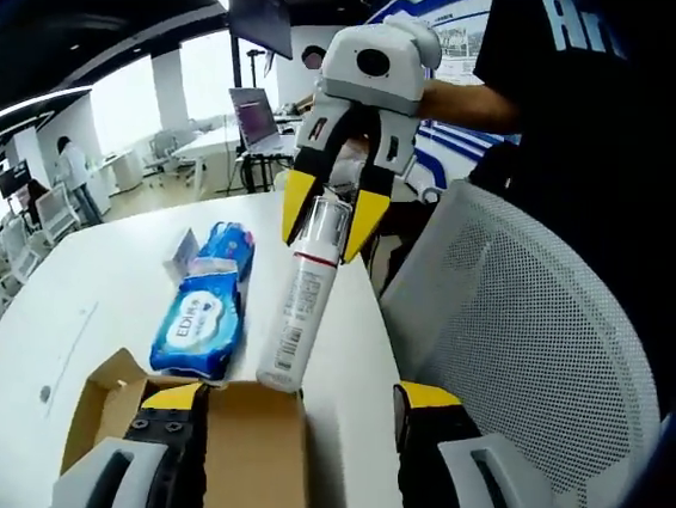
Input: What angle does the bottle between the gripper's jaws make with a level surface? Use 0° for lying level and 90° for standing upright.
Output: 39 degrees
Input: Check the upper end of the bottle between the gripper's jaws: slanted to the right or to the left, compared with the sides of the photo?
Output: To the right
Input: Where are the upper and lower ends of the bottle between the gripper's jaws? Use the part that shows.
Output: (336, 199) and (273, 388)
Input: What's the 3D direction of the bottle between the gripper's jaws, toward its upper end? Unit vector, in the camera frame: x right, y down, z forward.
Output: (0.29, -0.93, 0.24)
